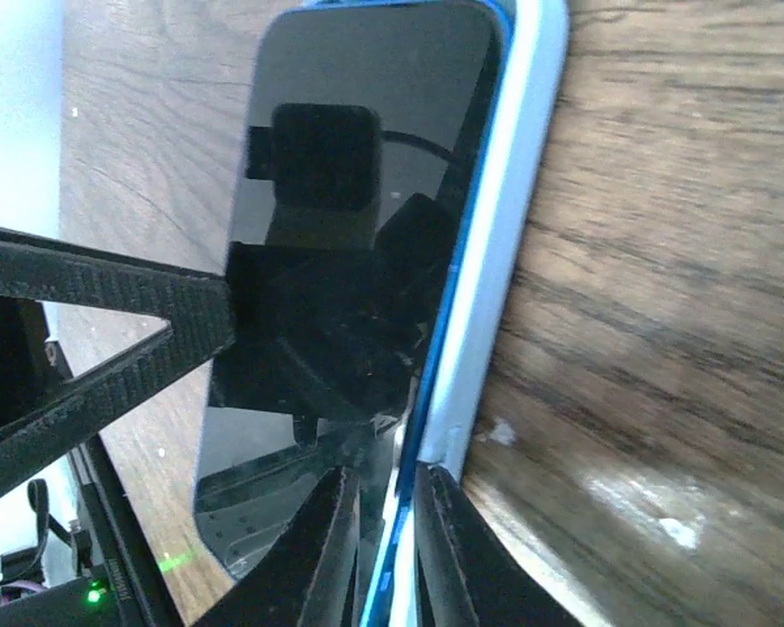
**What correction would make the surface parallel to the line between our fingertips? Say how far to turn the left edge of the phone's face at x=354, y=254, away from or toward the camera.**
turn it 40 deg toward the camera

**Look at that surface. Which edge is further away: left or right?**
left

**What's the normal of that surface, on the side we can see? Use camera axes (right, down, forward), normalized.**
x=-0.63, y=0.03, z=-0.78

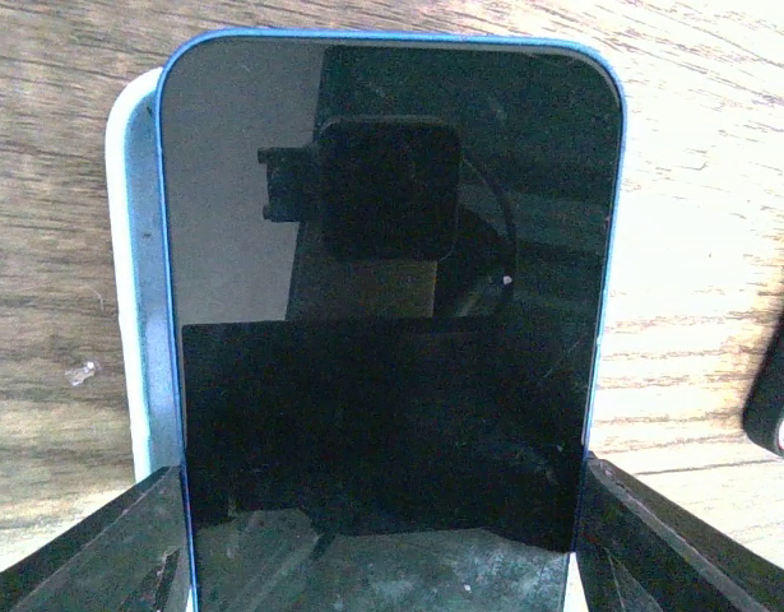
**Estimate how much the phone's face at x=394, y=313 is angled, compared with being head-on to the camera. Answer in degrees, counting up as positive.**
-12

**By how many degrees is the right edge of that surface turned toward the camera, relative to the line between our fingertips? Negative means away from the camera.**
-5

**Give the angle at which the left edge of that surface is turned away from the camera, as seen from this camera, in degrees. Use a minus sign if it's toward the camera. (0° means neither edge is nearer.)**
-7

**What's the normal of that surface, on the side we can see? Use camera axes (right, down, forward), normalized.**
x=0.11, y=0.20, z=-0.97

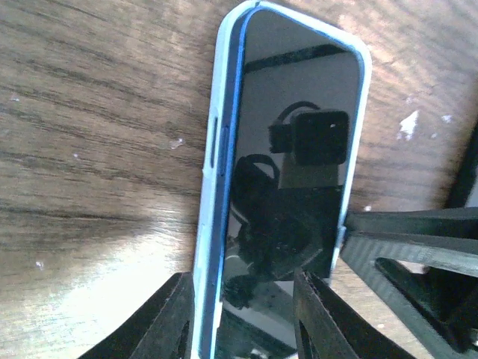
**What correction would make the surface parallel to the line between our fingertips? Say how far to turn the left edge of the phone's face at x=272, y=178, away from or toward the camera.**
turn it 27 deg away from the camera

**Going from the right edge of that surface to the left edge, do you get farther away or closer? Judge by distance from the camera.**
closer

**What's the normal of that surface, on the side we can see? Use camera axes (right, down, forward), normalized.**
x=0.44, y=0.20, z=-0.88

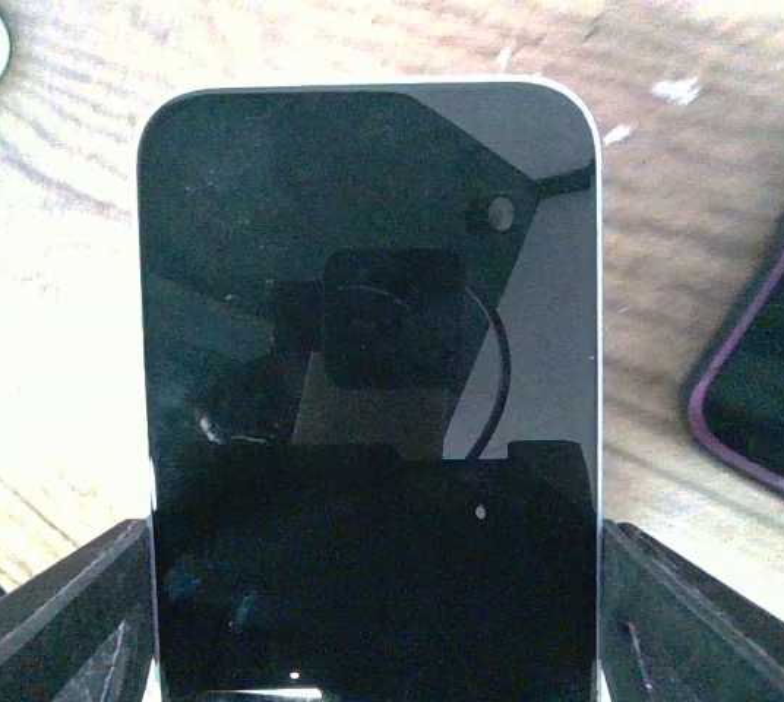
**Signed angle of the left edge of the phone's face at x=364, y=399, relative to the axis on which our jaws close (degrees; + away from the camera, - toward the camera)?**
0

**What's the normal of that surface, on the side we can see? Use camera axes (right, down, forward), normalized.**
x=0.03, y=0.04, z=-1.00

